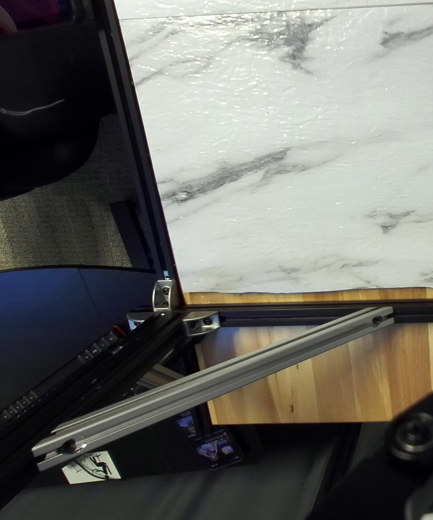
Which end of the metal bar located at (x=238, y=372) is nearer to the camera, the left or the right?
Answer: the left end
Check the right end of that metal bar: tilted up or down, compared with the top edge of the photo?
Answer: up
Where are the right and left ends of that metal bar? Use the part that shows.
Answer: (x=392, y=310) and (x=33, y=455)
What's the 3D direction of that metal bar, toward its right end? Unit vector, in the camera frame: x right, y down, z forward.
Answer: x=0.94, y=-0.28, z=0.22
